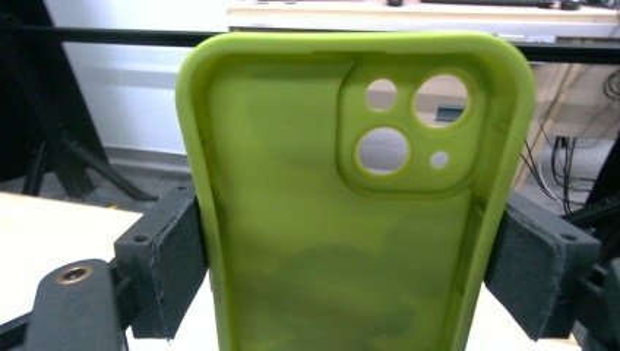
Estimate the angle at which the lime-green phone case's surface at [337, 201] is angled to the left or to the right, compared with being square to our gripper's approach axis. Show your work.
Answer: Normal (right, down, forward): x=-0.05, y=0.37, z=-0.93
Fingers: x=-0.01, y=-0.30, z=0.96
Result: 3° left
